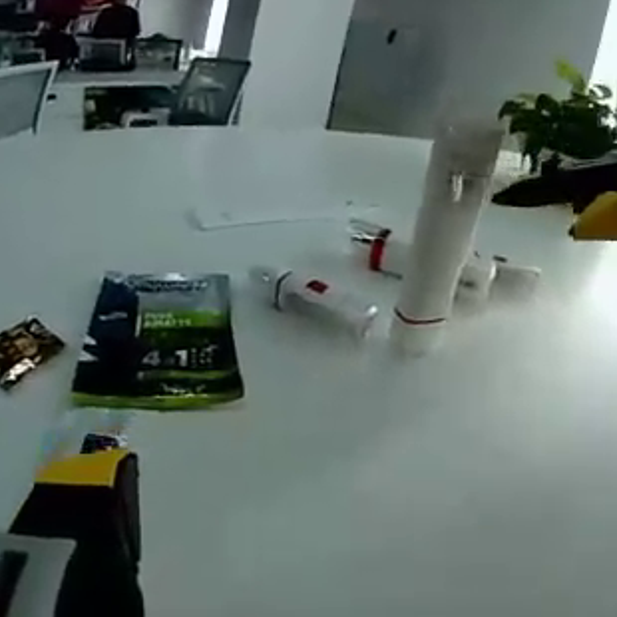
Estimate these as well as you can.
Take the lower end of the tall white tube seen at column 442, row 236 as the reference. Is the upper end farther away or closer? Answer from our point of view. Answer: Closer
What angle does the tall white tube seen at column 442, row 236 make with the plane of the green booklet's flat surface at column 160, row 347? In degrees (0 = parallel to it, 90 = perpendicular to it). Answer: 87 deg
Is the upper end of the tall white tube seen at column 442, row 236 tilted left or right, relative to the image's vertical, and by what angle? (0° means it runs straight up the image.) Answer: Right by 14 deg
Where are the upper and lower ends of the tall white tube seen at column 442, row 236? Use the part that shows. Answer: column 470, row 117 and column 412, row 354
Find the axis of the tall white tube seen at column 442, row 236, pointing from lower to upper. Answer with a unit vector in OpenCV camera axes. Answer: (0.09, -0.84, -0.53)
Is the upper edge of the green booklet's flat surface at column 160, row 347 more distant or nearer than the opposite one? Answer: More distant
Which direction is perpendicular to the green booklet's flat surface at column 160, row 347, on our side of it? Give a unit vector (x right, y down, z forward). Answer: (0.12, -0.82, -0.56)
